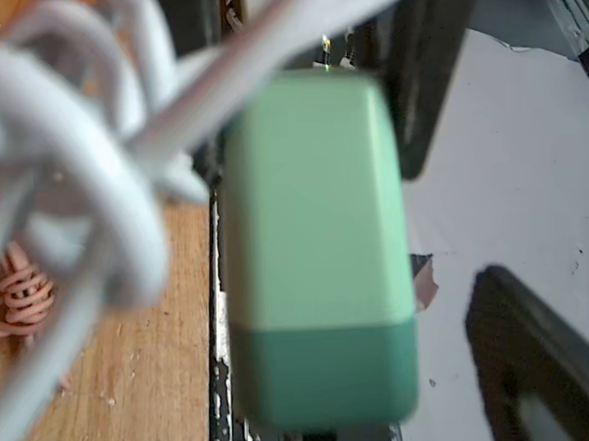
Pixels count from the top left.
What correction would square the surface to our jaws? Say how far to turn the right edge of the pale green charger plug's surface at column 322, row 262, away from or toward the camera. turn it 3° away from the camera
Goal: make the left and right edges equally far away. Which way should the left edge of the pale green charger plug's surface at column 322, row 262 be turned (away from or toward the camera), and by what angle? turn it 9° away from the camera
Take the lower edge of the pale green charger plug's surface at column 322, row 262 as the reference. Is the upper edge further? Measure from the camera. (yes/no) no
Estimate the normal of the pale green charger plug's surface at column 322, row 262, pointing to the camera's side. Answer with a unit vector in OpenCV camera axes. (0.11, 0.12, -0.99)
